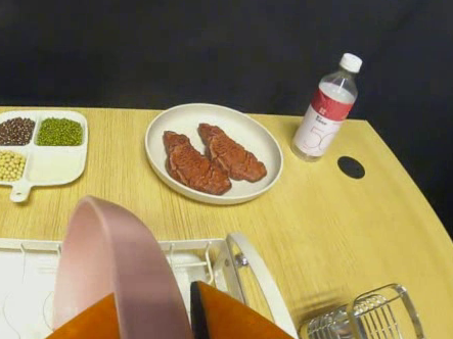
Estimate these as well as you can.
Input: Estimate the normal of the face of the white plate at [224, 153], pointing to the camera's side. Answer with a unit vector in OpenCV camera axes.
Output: [0.23, -0.67, -0.70]
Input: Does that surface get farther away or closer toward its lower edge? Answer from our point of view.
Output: closer
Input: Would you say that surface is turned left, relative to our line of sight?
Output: no
